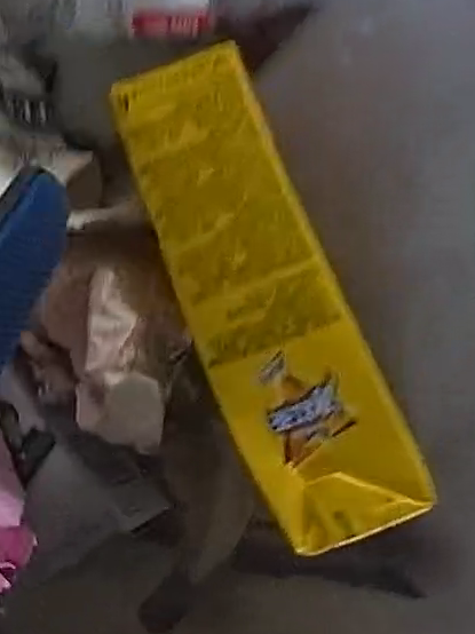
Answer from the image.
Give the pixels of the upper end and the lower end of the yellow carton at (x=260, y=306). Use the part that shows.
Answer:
(x=161, y=66) and (x=377, y=534)
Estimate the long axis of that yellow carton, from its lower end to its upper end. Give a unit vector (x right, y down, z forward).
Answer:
(-0.38, -0.91, 0.13)
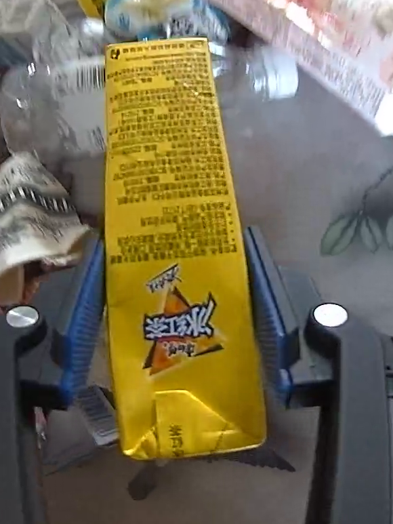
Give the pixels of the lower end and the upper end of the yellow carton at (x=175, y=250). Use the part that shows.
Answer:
(x=195, y=456) and (x=158, y=40)
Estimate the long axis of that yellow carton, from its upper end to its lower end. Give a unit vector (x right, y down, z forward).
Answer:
(0.10, 0.97, -0.23)
